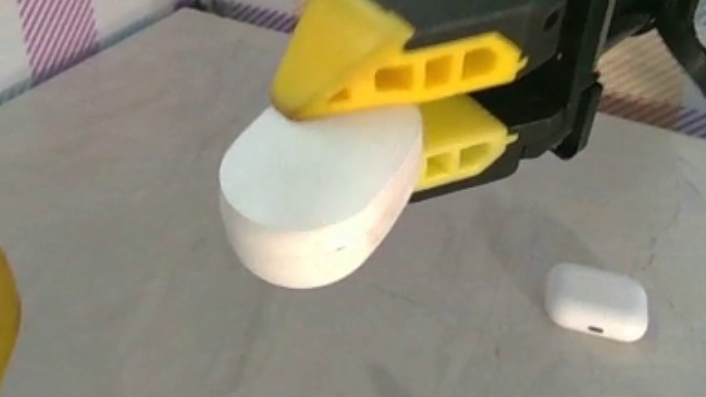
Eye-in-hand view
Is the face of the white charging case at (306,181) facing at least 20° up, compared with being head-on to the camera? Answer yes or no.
yes
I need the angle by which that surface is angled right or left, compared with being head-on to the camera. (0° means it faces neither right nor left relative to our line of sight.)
4° left
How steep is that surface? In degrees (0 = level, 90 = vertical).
13°
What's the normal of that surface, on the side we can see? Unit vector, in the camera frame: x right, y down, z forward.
x=-0.01, y=-0.64, z=-0.77
